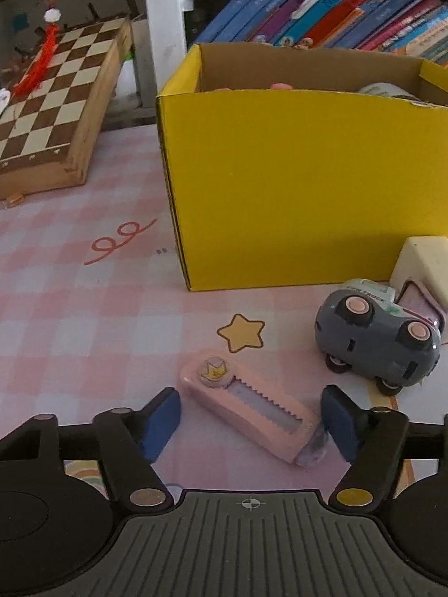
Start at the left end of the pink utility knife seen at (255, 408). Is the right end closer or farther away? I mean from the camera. Closer
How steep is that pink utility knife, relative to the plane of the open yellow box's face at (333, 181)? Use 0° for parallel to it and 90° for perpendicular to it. 43°
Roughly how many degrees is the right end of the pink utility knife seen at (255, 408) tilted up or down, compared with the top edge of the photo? Down by 35°
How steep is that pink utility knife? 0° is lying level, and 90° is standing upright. 1°
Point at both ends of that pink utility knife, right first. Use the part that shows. (324, 455) and (189, 359)
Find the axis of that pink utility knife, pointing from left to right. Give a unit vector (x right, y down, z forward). (0.74, 0.45, -0.49)
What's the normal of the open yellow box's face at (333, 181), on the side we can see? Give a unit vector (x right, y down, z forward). (0.02, 0.75, -0.66)
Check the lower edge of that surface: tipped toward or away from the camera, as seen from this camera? Away from the camera
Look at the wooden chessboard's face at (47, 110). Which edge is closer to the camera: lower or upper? The lower edge
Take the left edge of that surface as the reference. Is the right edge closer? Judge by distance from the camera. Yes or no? Yes
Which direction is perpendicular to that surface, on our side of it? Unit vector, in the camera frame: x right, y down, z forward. (-0.08, -0.28, -0.96)
